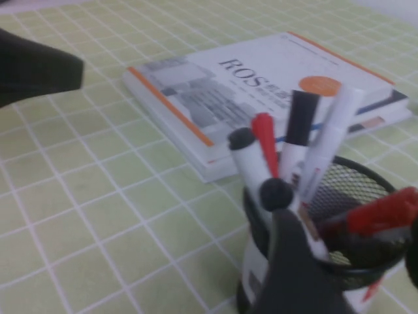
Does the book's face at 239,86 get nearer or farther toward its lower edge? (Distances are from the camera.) nearer
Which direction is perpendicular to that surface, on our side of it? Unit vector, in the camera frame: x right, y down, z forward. [0.05, -0.78, -0.62]
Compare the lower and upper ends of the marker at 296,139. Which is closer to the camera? the upper end
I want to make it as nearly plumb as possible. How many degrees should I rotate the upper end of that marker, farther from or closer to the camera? turn it 23 deg closer to the camera
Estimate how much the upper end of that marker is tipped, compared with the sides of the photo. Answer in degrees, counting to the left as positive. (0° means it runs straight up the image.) -11
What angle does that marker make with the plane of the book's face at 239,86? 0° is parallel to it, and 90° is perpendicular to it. 66 deg
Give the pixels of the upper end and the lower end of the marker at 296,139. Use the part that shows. 306,92 and 287,186
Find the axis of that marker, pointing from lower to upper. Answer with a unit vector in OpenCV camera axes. [0.13, -0.96, -0.26]
